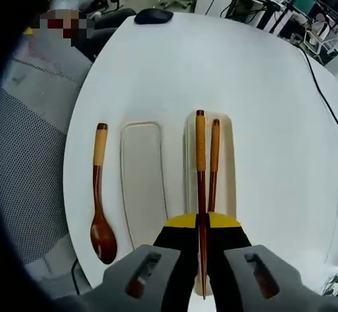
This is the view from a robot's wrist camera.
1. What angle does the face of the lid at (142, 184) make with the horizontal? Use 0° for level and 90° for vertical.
0 deg
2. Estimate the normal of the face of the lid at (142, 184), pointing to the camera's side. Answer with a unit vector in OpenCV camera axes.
(-0.05, -0.16, -0.99)
